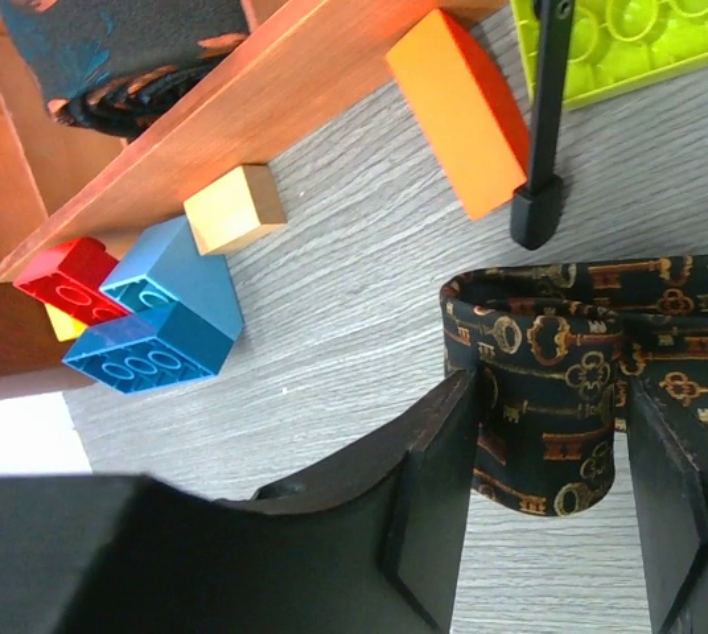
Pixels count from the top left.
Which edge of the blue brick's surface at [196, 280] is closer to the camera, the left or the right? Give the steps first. Normal (right, down, forward): (0.73, -0.19, -0.66)
Result: left
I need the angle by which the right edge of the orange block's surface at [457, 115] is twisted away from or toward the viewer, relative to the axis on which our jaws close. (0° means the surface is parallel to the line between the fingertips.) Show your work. Normal (right, down, forward): (-0.70, 0.35, -0.63)
Line between the fingertips: (0.94, 0.00, -0.33)
Result: 27 deg toward
